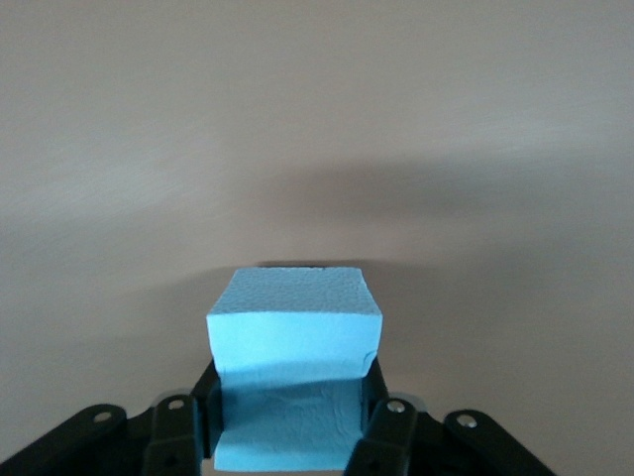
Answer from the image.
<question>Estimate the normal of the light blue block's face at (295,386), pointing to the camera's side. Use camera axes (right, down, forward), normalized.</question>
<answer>x=0.03, y=0.17, z=-0.99</answer>
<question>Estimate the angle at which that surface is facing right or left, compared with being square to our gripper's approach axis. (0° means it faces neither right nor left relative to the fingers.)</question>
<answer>right by 2°</answer>
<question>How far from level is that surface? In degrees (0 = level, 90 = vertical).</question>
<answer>3°</answer>
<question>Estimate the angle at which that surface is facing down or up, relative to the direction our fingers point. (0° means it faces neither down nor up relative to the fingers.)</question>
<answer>down by 5°</answer>
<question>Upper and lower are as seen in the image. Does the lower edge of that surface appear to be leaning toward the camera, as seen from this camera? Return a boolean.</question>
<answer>false</answer>
